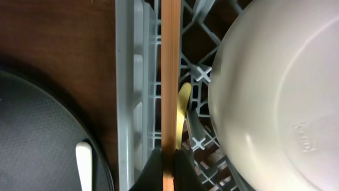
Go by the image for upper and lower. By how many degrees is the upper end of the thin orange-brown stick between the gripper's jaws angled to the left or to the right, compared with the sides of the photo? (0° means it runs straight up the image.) Right by 1 deg
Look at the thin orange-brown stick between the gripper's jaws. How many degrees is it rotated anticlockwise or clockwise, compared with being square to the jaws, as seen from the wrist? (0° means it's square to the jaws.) 0 deg
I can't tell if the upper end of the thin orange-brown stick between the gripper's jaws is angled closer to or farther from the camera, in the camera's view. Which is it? Closer
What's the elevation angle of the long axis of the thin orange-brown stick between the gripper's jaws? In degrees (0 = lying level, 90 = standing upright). 4 deg
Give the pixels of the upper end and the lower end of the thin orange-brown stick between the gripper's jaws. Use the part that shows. (170, 0) and (168, 190)
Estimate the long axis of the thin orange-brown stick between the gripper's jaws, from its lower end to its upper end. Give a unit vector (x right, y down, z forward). x=0.01, y=-0.97, z=-0.25
